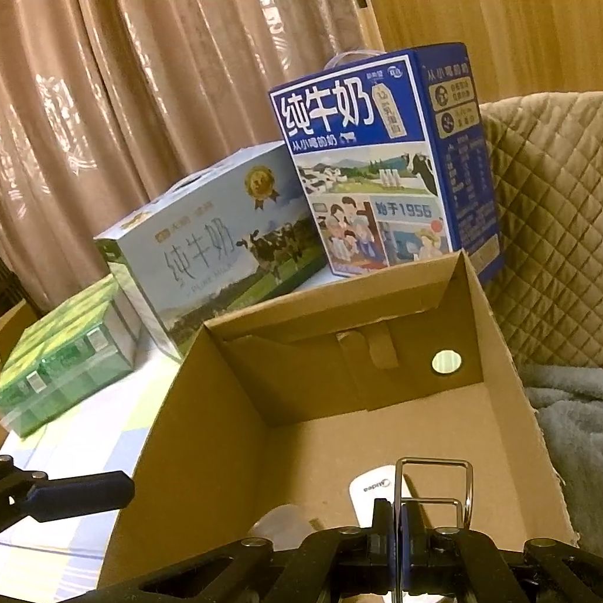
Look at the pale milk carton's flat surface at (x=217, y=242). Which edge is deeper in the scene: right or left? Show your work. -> Normal (right, down, forward): x=0.62, y=0.15, z=-0.77
Result: The right edge.
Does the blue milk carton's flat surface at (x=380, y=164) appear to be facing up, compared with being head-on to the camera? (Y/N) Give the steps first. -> Normal (right, down, forward): x=-0.70, y=0.55, z=-0.45
Result: N
